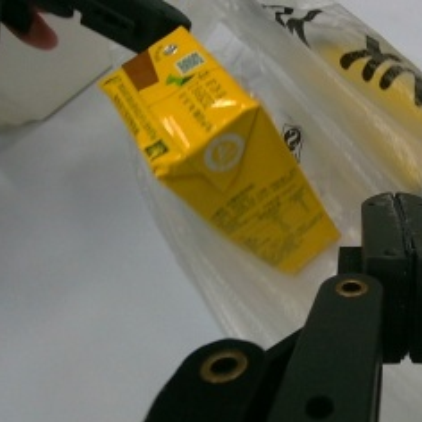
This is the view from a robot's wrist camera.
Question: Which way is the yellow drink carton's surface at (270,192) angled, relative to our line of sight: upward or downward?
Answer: Down.

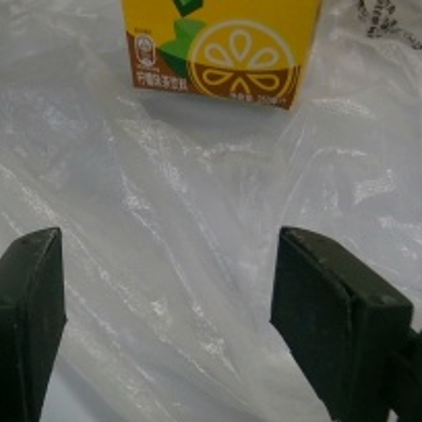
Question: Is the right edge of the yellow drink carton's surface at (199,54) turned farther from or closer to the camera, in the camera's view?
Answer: Closer.

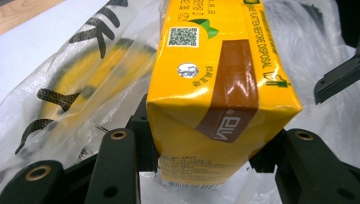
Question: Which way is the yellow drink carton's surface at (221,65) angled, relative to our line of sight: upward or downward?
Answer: Up.

